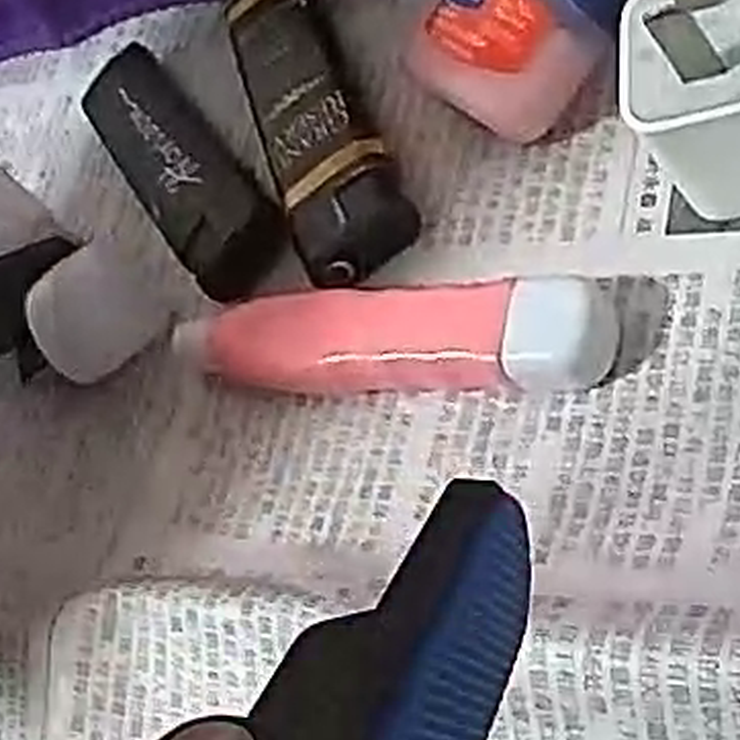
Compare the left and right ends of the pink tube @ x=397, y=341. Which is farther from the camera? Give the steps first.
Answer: Ends: left x=177, y=352; right x=618, y=328
Axis, right to left (right, down, forward): (-0.79, 0.04, 0.61)
Result: the left end
